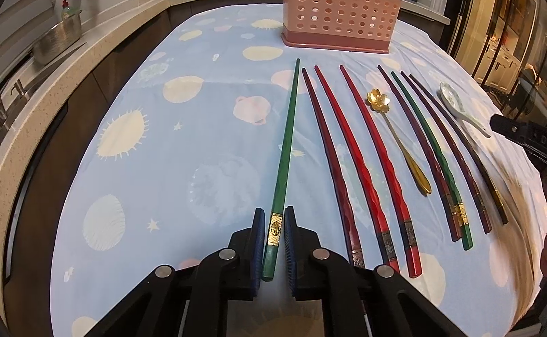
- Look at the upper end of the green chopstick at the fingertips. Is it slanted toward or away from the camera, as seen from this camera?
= Away from the camera
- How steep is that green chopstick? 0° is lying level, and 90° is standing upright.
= 0°
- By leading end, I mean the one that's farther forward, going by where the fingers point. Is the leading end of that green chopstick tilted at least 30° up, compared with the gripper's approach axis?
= Yes
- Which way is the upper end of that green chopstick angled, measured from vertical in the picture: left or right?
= Right
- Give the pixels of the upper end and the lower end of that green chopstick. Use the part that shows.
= x=298, y=58 and x=266, y=281
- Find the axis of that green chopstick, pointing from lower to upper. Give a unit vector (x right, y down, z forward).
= x=0.14, y=-0.82, z=0.55
